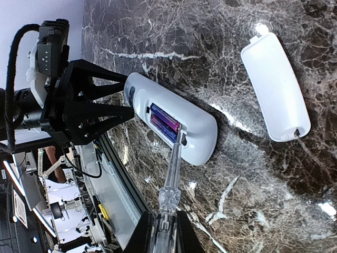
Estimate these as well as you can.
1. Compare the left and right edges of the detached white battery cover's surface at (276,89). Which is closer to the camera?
the right edge
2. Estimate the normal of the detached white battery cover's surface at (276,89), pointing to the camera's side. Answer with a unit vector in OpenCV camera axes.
[-0.83, 0.16, -0.53]
